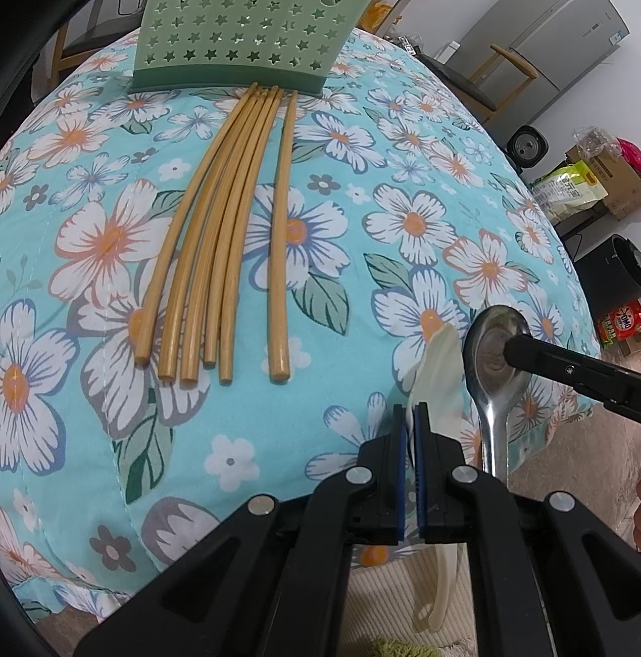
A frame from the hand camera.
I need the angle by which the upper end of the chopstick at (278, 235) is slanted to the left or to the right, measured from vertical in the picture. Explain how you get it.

Ends: upper (295, 91); lower (281, 381)
Result: Right by 3 deg.

